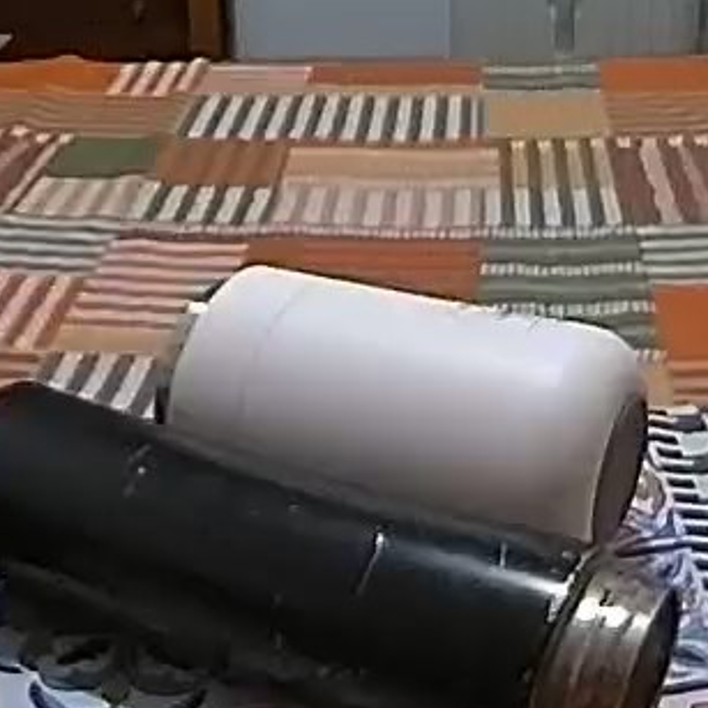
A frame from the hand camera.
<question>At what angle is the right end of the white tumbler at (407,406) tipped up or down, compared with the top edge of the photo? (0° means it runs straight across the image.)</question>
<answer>down by 13 degrees</answer>
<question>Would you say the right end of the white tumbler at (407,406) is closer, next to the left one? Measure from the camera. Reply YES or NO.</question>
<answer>YES</answer>
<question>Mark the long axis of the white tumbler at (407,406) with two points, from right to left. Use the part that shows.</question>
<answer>(639,457) and (176,346)</answer>
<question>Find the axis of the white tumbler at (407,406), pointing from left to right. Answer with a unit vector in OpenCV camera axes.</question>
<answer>[0.89, 0.23, -0.38]</answer>
